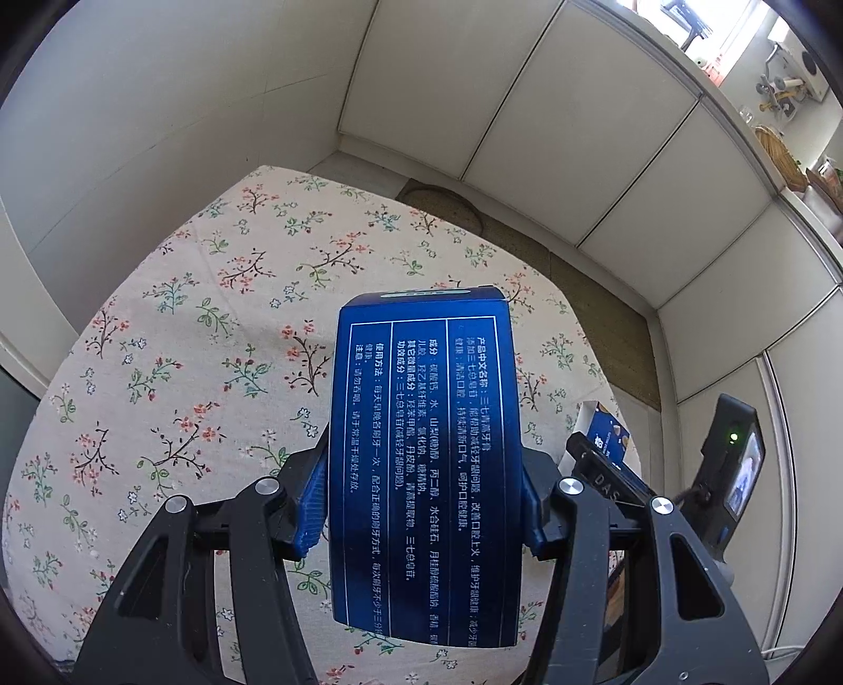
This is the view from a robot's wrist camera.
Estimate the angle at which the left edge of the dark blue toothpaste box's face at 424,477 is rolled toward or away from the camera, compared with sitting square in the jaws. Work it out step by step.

Normal (right, down, forward): (-0.14, -0.37, -0.92)
Line between the fingertips: (1.00, 0.01, 0.01)
Result: Away from the camera by 9 degrees.

